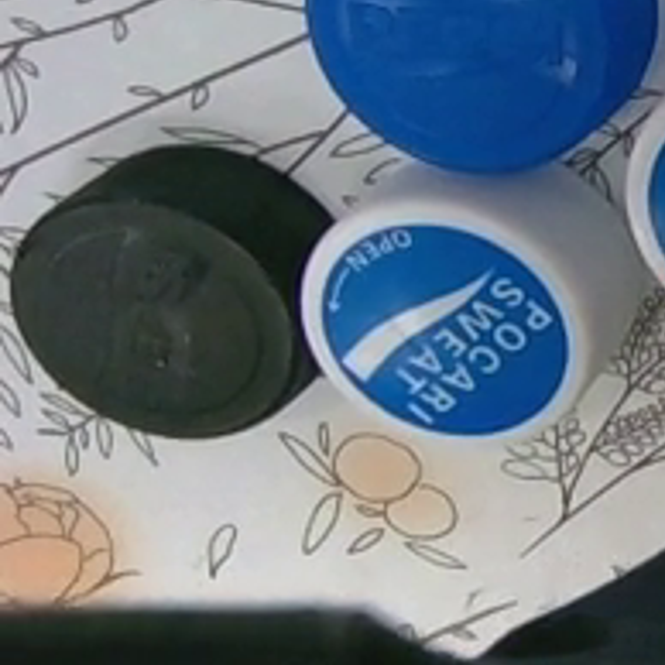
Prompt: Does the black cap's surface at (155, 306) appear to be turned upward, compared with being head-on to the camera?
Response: No

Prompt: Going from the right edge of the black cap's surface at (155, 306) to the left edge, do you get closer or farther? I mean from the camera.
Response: Farther

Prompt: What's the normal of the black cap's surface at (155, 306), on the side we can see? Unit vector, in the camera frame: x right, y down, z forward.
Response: (-0.43, 0.46, -0.78)

